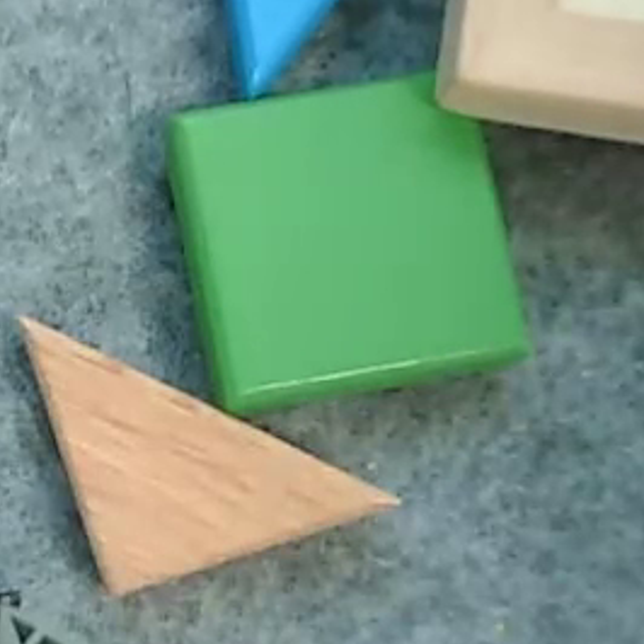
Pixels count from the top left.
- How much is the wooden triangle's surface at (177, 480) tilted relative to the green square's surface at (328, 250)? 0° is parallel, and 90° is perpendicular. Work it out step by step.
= Normal (right, down, forward): (0.19, -0.19, -0.96)
Other normal: (0.22, -0.21, -0.95)
Result: 3 degrees.
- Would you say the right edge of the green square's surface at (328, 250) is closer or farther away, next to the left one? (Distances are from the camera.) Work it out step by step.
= Normal (right, down, forward): (0.22, -0.21, -0.95)
Result: Farther away.
